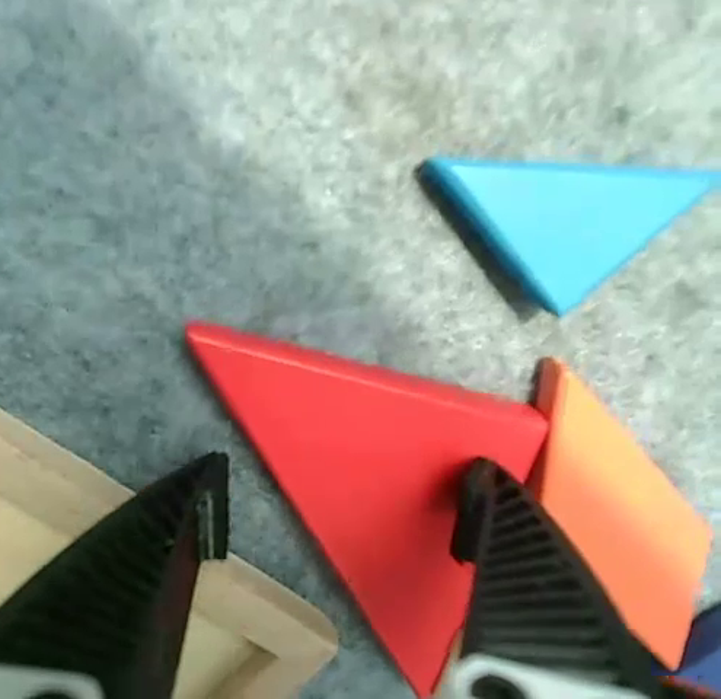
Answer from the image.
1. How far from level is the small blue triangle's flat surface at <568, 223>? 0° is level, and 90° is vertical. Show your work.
Normal (right, down, forward): [0.13, 0.24, -0.96]
Up: [0.15, 0.32, -0.94]
Result: 5 degrees
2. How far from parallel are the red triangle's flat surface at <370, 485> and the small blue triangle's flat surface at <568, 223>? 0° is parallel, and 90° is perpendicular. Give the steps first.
Normal (right, down, forward): [0.08, 0.36, -0.93]
Other normal: [0.13, 0.24, -0.96]
Result: 8 degrees
